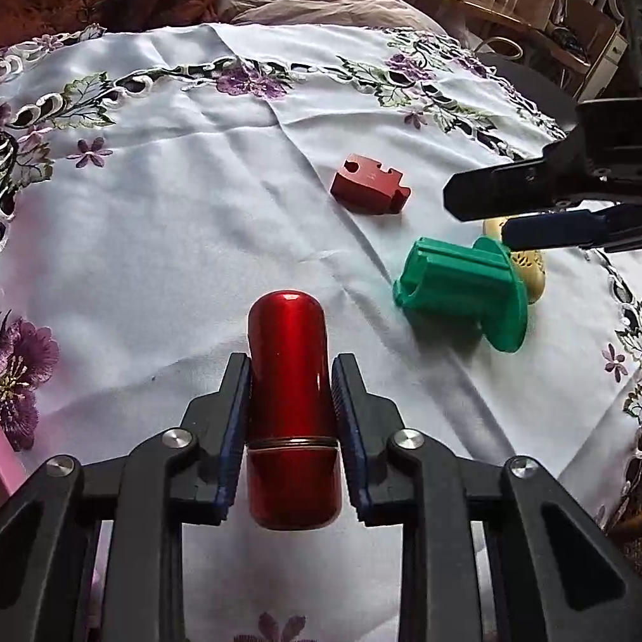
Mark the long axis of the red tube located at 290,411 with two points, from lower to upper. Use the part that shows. 298,530 and 282,291
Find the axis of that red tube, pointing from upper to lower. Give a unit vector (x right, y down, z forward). x=0.10, y=0.91, z=-0.41
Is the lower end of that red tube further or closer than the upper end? Closer
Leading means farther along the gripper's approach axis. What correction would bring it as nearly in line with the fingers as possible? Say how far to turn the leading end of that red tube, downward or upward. Turn it down by 41°
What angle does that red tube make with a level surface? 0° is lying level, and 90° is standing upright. 3°
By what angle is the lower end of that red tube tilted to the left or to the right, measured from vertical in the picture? Right by 4°
